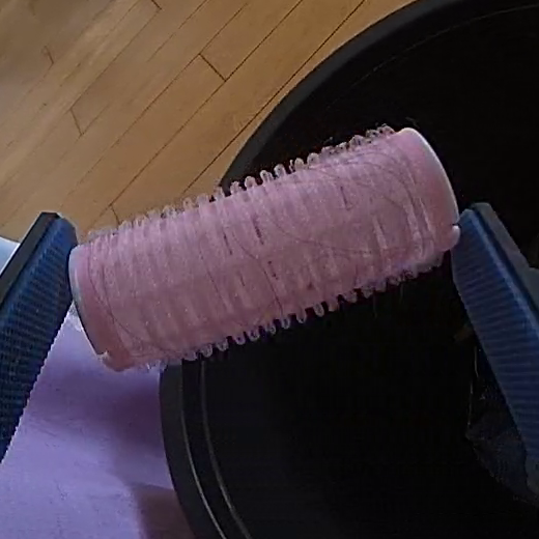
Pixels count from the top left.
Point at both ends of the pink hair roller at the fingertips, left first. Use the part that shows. [81, 322] and [448, 179]
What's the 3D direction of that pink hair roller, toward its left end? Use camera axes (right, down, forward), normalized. (-0.93, 0.37, -0.01)
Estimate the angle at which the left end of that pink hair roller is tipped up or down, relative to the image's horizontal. 21 degrees down
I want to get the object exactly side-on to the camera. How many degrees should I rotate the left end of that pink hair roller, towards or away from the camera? turn it 1 degree away from the camera
